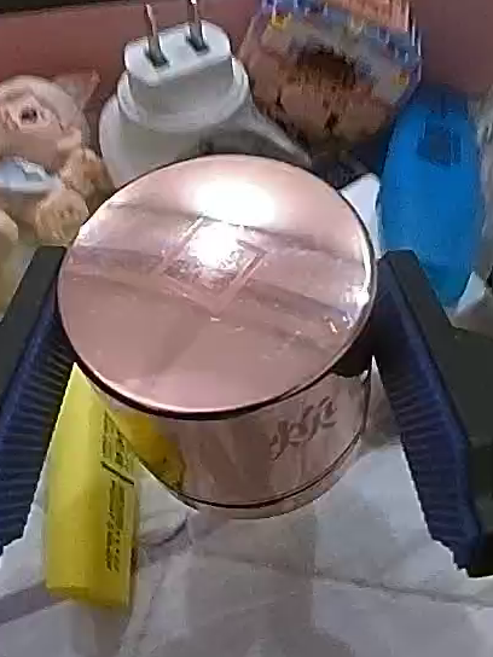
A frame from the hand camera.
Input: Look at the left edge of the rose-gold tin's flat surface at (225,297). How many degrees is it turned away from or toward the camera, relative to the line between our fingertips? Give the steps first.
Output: Normal (right, down, forward): [-0.08, -0.51, -0.86]
Line between the fingertips: [1.00, 0.00, 0.04]
Result: away by 7 degrees
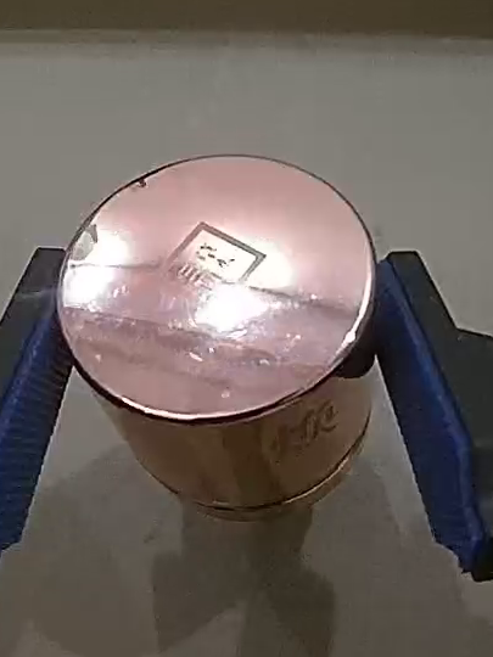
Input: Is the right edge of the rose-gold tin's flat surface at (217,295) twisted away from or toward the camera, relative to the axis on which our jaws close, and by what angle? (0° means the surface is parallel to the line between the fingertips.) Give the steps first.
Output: Normal (right, down, forward): [-0.17, -0.43, -0.89]
Line between the fingertips: [1.00, 0.00, 0.04]
Result: toward by 11 degrees
